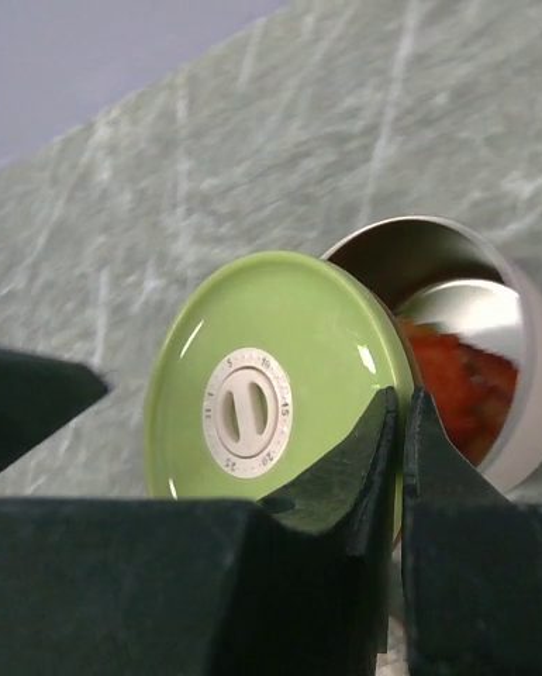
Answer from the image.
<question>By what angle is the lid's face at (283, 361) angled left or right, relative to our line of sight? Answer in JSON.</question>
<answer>{"direction": "left", "degrees": 44}</answer>
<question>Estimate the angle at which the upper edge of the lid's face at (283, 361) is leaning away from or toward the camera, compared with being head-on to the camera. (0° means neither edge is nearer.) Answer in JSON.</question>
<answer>{"direction": "away", "degrees": 2}</answer>
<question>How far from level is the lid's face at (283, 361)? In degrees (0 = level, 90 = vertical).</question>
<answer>9°</answer>
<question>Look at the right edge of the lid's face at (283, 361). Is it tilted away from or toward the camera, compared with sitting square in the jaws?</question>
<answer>toward</answer>
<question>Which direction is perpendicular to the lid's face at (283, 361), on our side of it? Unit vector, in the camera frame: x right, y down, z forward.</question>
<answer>x=-0.71, y=-0.06, z=-0.70</answer>
